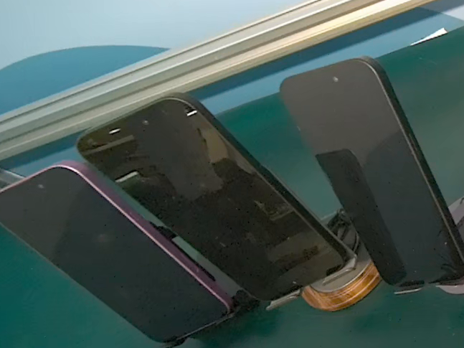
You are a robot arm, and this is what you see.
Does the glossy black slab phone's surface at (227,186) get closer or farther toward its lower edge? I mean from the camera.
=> farther
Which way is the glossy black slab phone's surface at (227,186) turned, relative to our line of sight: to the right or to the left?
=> left
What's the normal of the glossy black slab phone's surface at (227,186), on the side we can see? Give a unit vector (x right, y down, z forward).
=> (-0.44, 0.57, -0.69)
